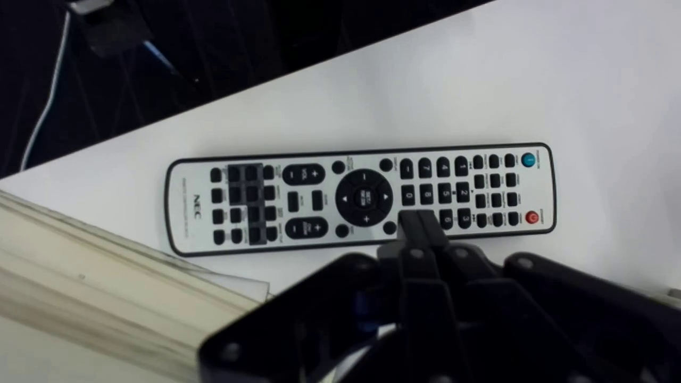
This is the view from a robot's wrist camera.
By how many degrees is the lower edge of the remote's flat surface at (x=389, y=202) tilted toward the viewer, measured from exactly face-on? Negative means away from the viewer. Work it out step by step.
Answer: Normal (right, down, forward): x=0.12, y=-0.03, z=-0.99
Result: 0
